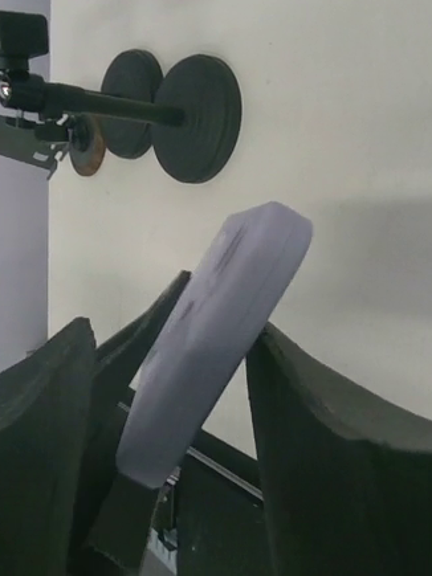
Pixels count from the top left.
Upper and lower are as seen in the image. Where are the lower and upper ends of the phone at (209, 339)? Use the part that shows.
(129, 478) and (286, 206)

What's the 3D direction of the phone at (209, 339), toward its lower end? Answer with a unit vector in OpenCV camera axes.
(-0.49, 0.87, 0.09)

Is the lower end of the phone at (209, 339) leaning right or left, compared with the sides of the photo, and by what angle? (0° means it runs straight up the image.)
Left by 30 degrees.

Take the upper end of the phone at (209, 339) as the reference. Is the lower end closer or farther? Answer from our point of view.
Farther.

